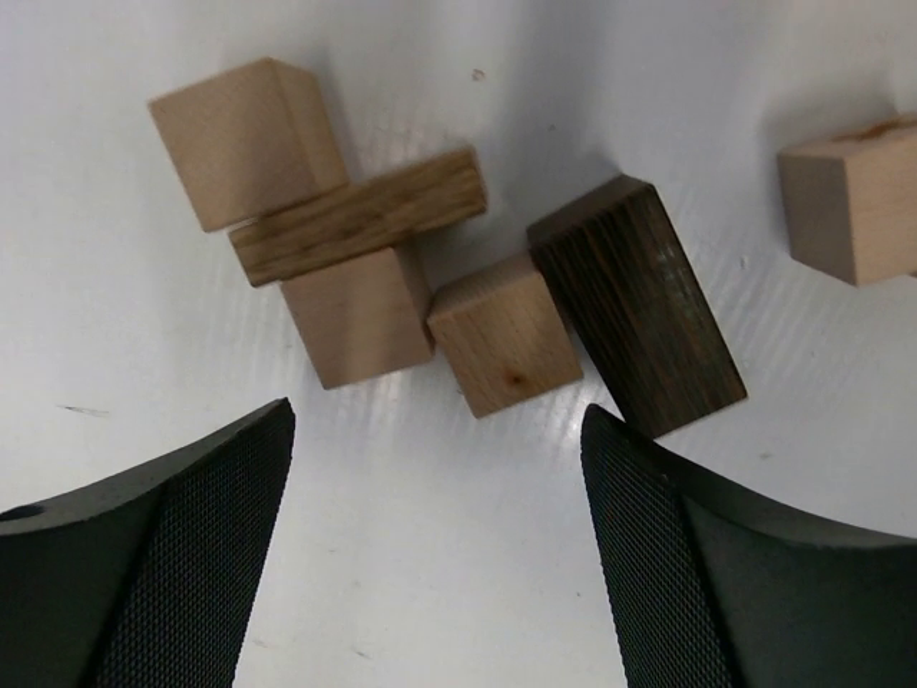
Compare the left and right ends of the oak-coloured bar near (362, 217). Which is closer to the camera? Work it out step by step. Ends: right (481, 173); left (240, 263)
Axis, left to right (right, down, forward): (0.94, -0.31, -0.15)
Result: The right end.
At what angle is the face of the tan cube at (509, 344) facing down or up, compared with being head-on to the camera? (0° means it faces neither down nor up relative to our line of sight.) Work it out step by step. Normal (right, down, forward): (-0.04, 0.34, -0.94)
Result: Down by 20°.
